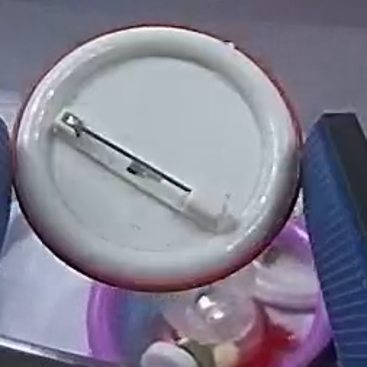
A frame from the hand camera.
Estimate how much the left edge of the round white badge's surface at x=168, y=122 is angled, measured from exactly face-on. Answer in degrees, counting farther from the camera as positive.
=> 2
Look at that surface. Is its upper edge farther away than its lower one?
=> Yes
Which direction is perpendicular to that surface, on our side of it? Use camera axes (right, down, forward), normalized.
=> (-0.03, -0.27, -0.96)
